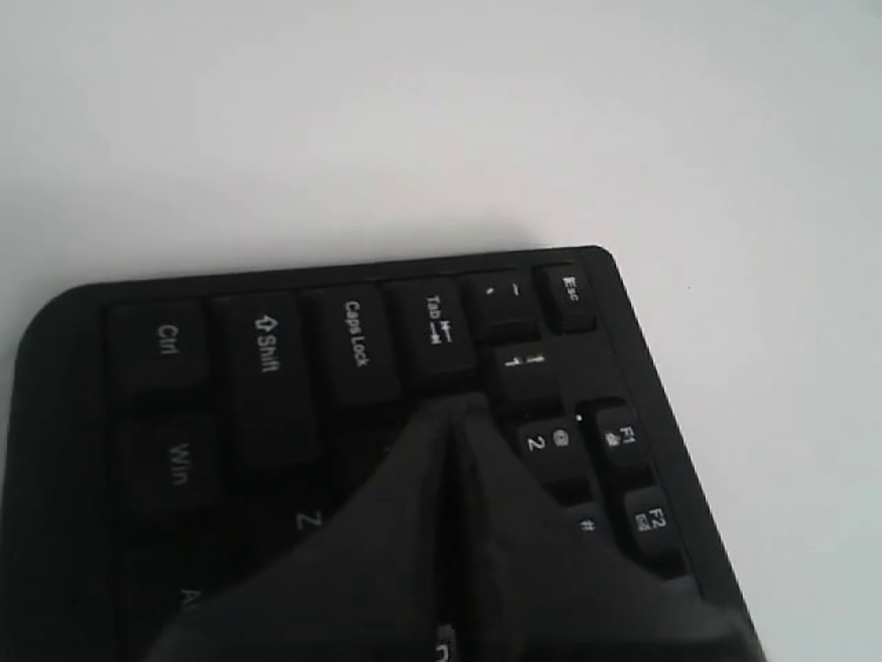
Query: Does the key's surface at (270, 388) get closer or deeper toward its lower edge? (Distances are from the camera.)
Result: Closer.
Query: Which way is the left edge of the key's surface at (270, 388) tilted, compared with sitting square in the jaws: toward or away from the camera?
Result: Toward.
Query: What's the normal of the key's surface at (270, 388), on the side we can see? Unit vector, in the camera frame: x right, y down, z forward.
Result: (0.31, -0.41, -0.86)
